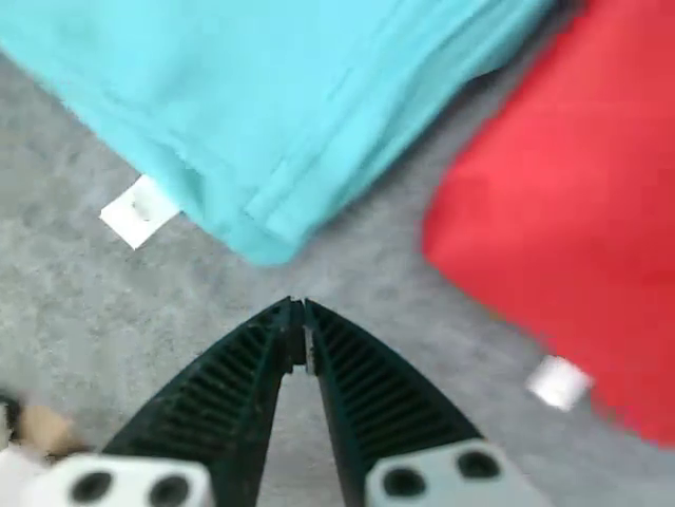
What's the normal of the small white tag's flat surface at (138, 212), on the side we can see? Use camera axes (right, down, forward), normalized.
[-0.06, 0.46, -0.88]
